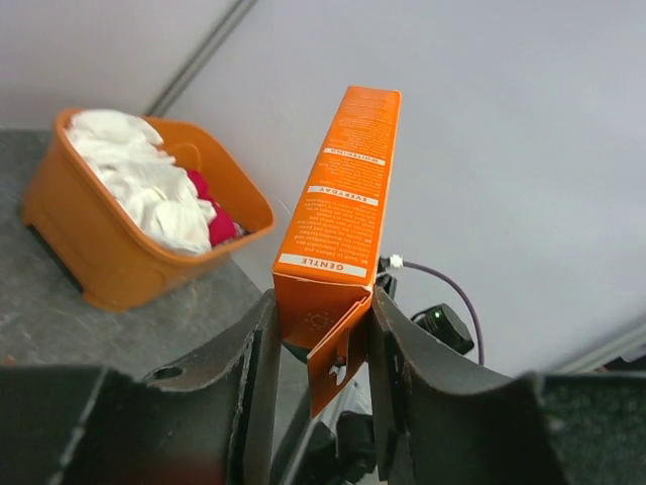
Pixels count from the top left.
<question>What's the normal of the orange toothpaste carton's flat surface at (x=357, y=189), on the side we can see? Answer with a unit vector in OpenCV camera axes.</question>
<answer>(0.10, -0.70, -0.71)</answer>
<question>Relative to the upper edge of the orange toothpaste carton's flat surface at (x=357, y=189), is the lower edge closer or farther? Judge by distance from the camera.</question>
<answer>closer</answer>
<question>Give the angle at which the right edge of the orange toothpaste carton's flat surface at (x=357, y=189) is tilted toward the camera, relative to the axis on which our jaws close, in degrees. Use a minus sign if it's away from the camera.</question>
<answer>-7</answer>
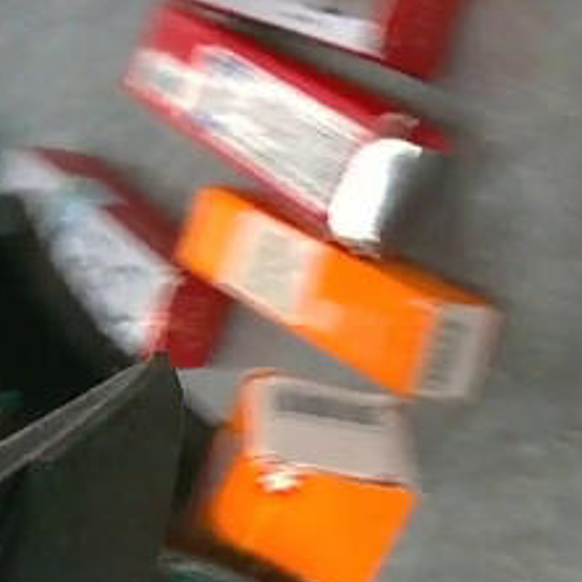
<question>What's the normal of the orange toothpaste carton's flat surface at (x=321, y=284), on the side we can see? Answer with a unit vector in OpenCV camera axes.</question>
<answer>(-0.77, -0.13, -0.63)</answer>
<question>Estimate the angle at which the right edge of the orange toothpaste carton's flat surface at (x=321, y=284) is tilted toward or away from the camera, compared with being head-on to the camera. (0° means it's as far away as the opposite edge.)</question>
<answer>49° toward the camera</answer>
